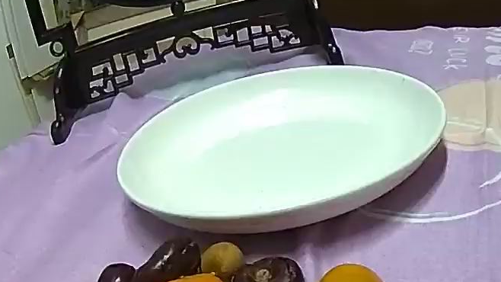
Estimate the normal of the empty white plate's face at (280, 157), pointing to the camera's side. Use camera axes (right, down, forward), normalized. [-0.21, -0.89, -0.41]
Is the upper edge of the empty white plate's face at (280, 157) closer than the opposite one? No
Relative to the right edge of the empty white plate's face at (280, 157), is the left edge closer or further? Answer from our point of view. Further
